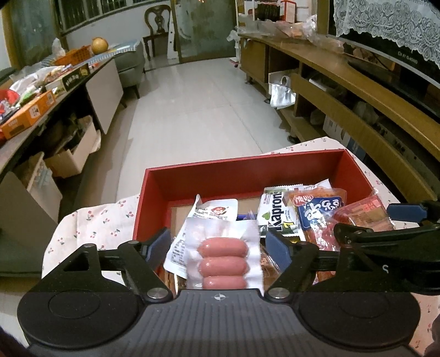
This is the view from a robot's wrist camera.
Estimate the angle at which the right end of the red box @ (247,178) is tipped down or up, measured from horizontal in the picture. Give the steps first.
Ends: right (368,158); left (125,198)
Result: up by 9°
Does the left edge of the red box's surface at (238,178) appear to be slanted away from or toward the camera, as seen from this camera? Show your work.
Normal (right, down, forward): [0.09, 0.67, -0.74]
Result: toward the camera
